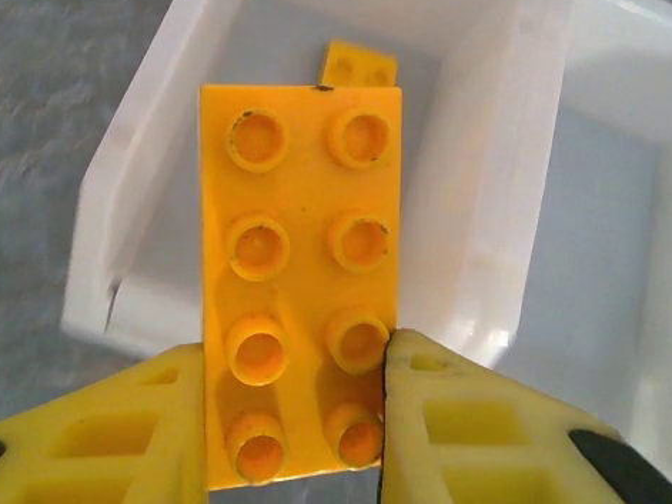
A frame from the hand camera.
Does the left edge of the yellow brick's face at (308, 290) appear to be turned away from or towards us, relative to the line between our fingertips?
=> Towards
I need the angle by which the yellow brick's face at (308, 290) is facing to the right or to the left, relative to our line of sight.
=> 11° right
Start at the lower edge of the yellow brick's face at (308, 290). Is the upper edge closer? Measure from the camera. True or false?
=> True
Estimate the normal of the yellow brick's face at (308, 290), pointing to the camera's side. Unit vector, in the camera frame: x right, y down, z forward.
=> [0.23, 0.16, -0.96]
